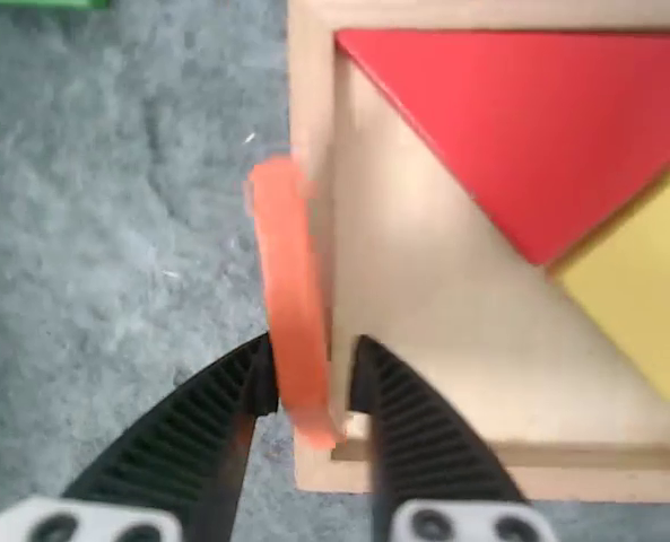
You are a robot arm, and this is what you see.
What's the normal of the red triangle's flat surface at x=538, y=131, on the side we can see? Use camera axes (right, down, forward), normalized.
[-0.04, 0.31, -0.95]

